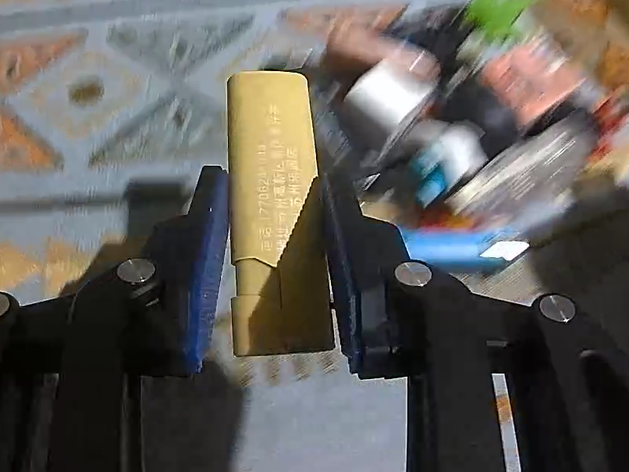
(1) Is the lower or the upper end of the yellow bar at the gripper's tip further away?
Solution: Upper
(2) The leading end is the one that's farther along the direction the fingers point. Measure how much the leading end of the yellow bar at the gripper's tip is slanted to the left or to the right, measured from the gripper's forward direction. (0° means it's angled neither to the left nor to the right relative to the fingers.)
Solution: Left by 5°
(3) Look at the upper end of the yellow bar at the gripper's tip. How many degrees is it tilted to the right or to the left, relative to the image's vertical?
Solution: Left by 5°
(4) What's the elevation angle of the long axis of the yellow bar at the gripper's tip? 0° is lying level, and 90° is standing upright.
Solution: 5°
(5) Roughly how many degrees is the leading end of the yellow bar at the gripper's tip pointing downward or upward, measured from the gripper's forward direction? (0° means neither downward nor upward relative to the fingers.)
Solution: Up by 36°
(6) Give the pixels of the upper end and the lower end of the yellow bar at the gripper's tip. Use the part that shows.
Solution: (x=263, y=71) and (x=287, y=353)
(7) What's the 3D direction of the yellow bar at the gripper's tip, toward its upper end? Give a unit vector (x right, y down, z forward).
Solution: (-0.12, -0.95, 0.29)
